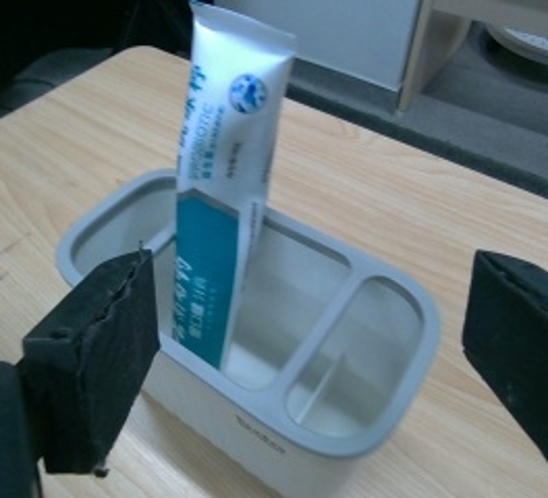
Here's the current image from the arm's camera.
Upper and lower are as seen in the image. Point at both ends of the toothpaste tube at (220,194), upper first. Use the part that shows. (245,13) and (197,364)
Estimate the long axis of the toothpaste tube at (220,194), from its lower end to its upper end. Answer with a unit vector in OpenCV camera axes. x=0.18, y=-0.82, z=-0.54
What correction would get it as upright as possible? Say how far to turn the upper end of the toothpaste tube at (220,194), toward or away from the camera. Turn it toward the camera by 15°.
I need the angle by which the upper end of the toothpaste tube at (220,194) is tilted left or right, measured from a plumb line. Right by 14°.
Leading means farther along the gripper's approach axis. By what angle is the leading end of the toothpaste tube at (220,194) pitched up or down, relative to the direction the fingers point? Down by 75°.
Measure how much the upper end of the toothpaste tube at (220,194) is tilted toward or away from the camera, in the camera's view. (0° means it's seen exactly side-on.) Toward by 31°.
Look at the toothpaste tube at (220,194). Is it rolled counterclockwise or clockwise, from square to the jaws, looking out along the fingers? Clockwise.
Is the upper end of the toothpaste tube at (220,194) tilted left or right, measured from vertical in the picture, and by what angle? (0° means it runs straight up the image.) Right by 8°.
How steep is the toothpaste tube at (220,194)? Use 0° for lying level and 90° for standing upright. 70°.
